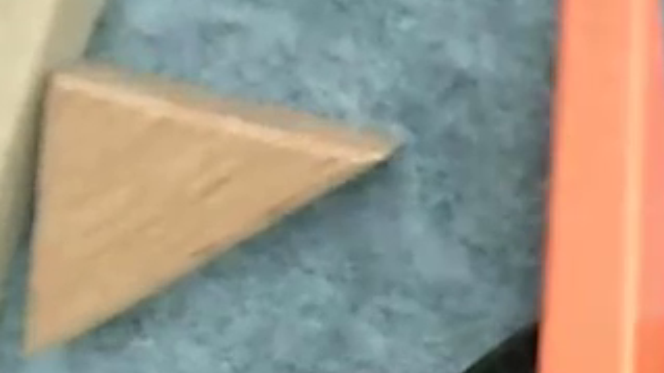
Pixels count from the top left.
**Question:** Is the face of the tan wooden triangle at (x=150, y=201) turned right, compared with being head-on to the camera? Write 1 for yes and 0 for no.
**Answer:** 0

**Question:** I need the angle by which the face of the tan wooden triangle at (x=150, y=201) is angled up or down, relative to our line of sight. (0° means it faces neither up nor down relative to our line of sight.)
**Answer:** Down by 20°.

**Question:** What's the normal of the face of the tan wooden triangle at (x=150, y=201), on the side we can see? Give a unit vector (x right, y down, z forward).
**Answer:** x=-0.32, y=0.30, z=-0.90

